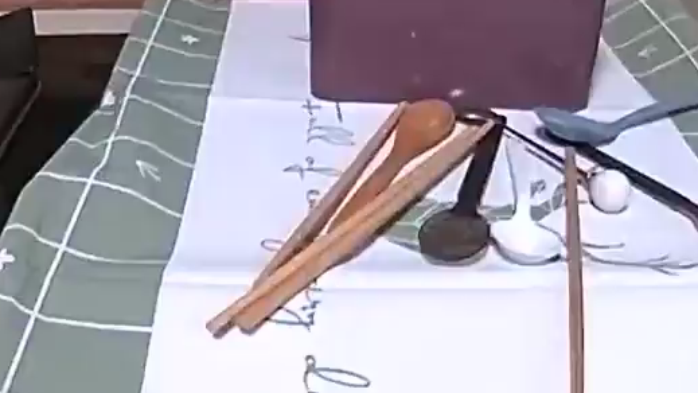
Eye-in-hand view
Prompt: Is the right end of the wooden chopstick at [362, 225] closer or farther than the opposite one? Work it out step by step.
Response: Ends: right [487, 122]; left [235, 325]
Axis, left to right (right, down, forward): x=0.54, y=-0.40, z=0.74
Result: Farther.

